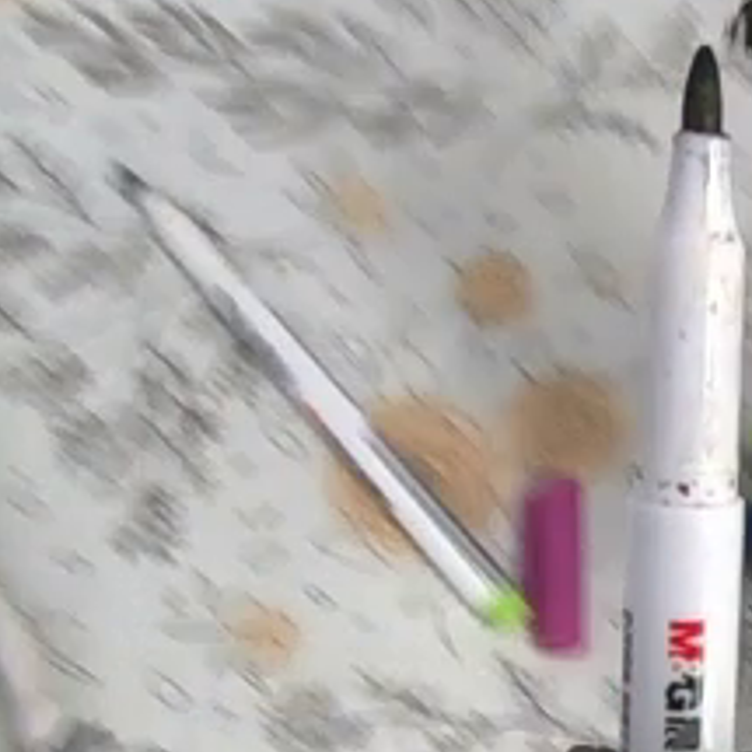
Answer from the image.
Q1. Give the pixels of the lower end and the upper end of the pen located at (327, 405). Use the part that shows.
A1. (517, 625) and (120, 166)

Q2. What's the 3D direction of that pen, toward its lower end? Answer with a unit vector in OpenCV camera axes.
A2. [0.63, 0.75, -0.19]

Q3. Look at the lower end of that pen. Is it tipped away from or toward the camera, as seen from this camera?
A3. toward

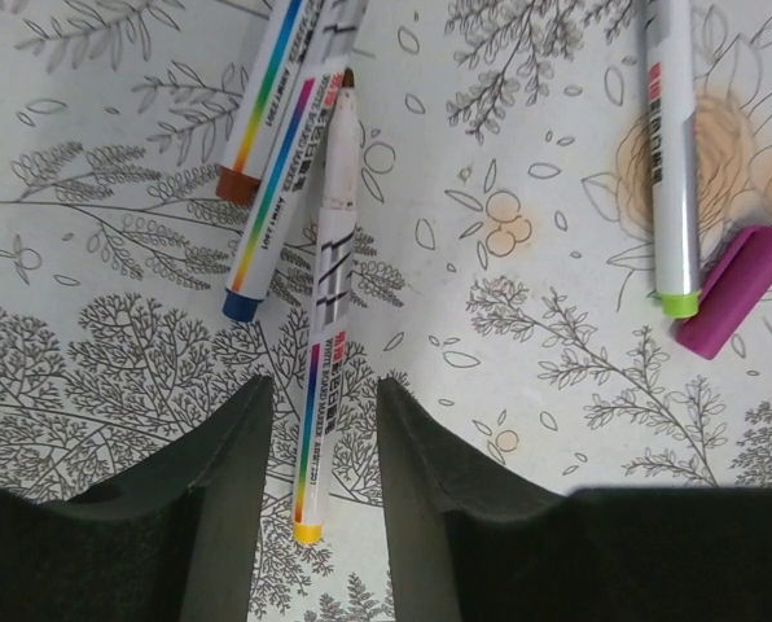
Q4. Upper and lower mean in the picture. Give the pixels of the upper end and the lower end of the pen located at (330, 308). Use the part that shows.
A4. (350, 69) and (310, 544)

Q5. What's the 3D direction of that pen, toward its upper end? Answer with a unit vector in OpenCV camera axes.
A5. [0.10, -0.97, -0.21]

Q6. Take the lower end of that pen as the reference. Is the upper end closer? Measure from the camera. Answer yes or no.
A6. yes

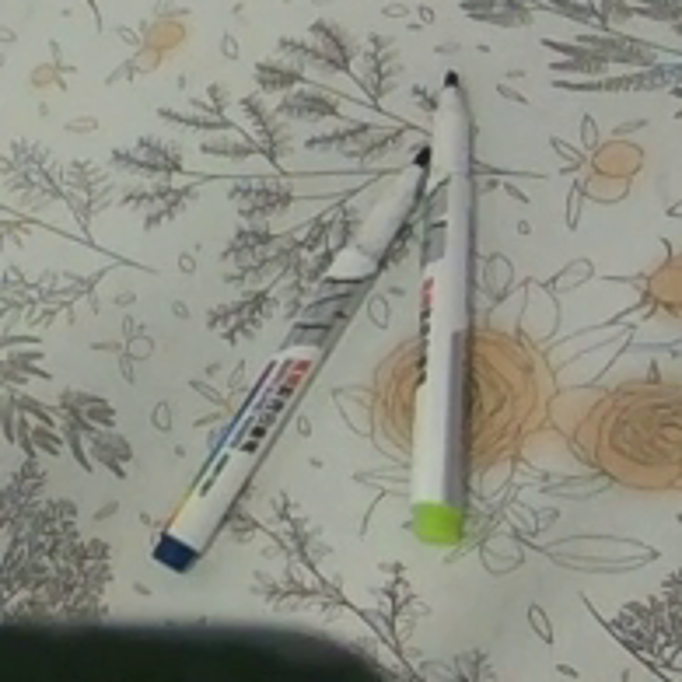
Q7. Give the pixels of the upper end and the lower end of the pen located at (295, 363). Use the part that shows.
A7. (430, 149) and (165, 566)

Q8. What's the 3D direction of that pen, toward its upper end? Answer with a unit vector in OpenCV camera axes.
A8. [0.48, -0.85, 0.22]

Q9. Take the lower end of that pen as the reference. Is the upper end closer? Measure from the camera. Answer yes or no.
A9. no

